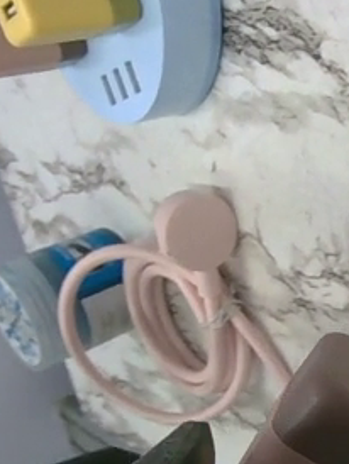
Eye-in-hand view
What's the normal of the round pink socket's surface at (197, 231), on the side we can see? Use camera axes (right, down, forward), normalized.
(0.40, 0.19, -0.90)
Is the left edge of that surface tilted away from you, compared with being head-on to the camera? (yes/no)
No.
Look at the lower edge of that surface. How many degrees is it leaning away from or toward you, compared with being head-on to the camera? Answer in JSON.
{"direction": "away", "degrees": 12}
